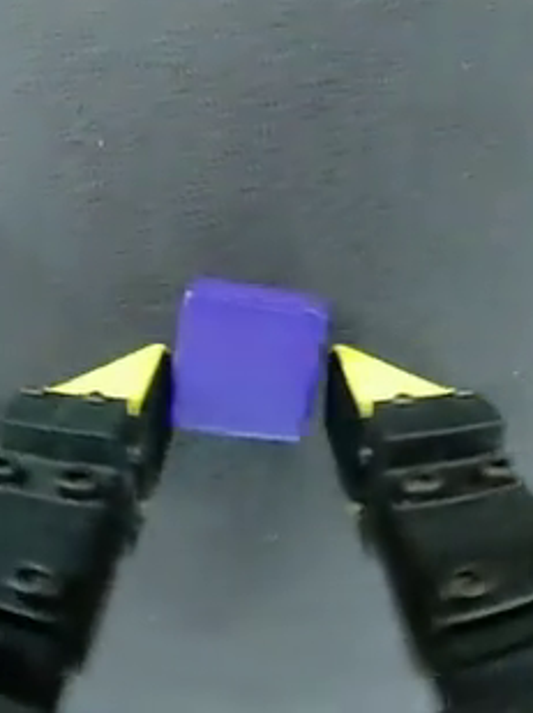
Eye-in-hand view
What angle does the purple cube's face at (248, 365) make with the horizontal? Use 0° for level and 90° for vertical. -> 2 degrees
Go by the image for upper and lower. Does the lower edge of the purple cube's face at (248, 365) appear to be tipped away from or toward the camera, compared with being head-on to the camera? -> away
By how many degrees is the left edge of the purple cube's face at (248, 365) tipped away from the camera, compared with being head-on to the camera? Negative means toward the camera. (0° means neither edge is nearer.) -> -1
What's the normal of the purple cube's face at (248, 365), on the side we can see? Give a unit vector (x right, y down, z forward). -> x=0.06, y=0.24, z=-0.97
